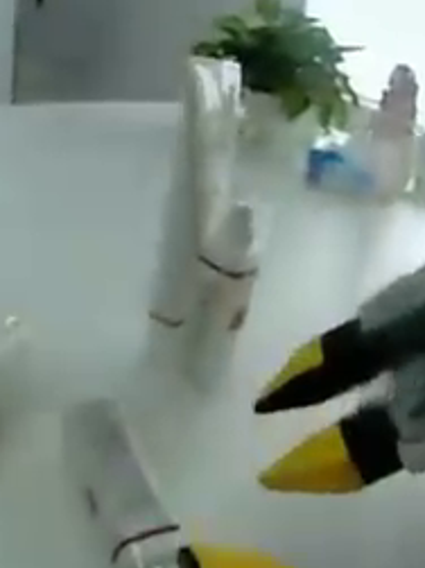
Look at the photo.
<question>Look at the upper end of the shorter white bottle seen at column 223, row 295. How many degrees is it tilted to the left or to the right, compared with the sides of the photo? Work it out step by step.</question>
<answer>Ends: upper column 239, row 202; lower column 202, row 387
Result: 11° right</answer>
